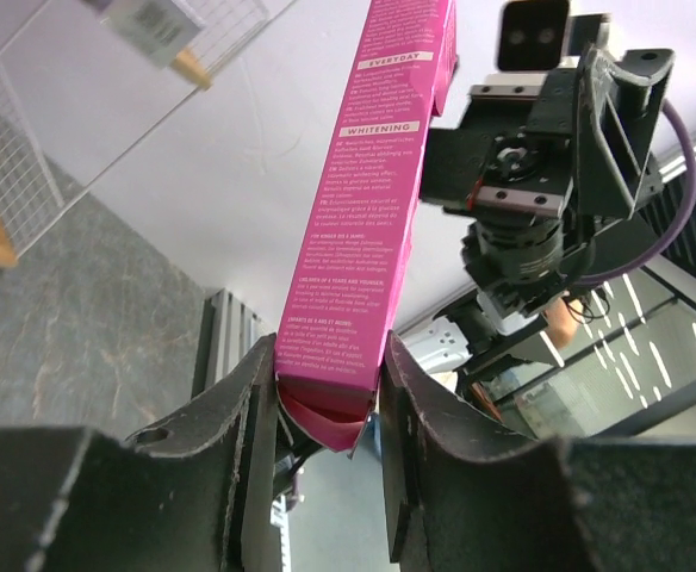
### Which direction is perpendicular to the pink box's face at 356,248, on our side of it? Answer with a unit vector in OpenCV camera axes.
x=-0.31, y=-0.36, z=-0.88

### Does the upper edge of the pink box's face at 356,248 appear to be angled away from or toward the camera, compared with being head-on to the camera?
away

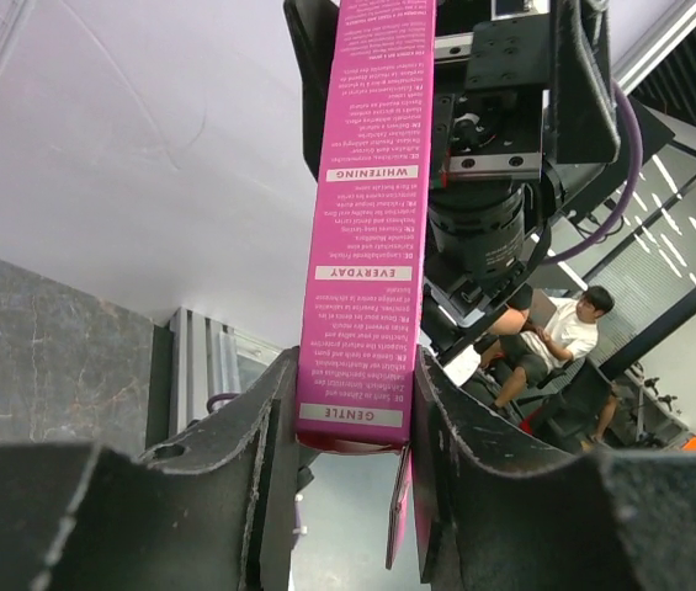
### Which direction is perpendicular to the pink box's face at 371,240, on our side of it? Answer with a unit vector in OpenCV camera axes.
x=-0.23, y=-0.25, z=-0.94

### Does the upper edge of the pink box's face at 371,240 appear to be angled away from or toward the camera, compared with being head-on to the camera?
away

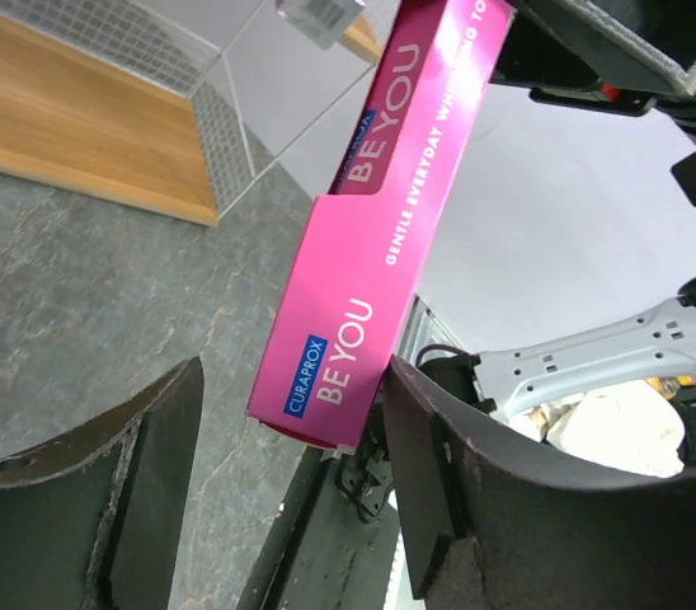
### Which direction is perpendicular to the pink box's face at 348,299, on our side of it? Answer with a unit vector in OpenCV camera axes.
x=0.03, y=0.01, z=-1.00

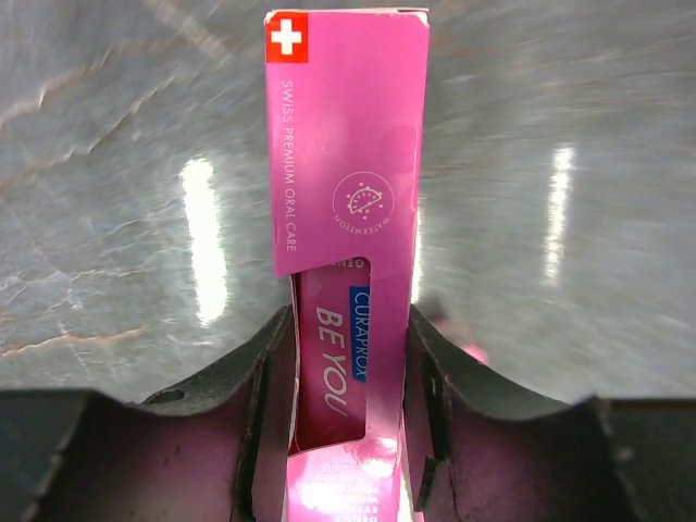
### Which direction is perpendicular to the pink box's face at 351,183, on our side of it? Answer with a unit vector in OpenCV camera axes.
x=-0.06, y=0.36, z=-0.93

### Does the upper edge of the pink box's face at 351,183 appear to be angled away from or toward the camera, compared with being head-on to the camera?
toward

